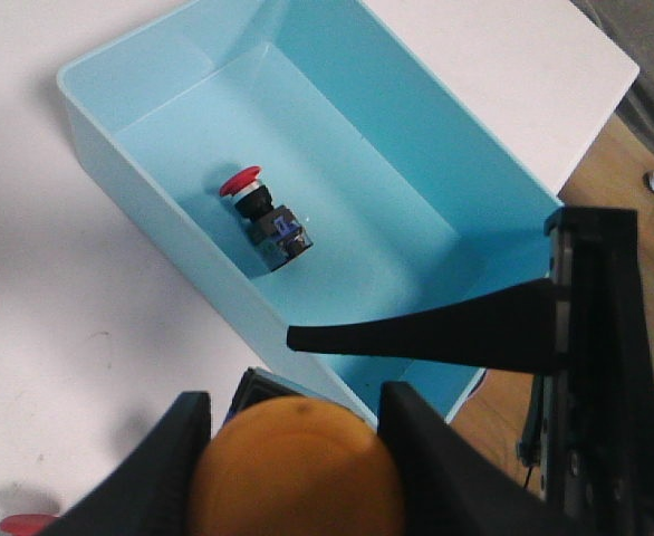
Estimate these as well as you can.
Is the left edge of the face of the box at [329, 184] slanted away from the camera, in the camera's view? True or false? False.
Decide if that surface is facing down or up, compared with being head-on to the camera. Up.
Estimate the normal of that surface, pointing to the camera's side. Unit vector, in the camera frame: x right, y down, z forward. [0.35, -0.25, -0.90]
